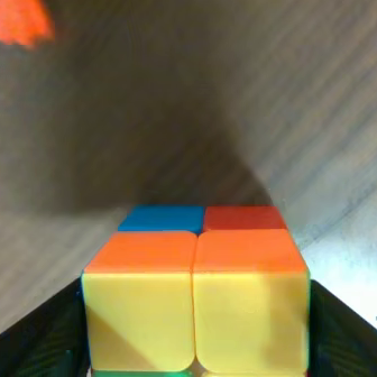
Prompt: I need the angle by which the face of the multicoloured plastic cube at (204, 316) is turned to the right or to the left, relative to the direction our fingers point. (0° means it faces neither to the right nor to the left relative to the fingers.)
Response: 3° left

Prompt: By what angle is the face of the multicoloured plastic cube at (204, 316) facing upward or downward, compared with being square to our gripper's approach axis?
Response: 16° up

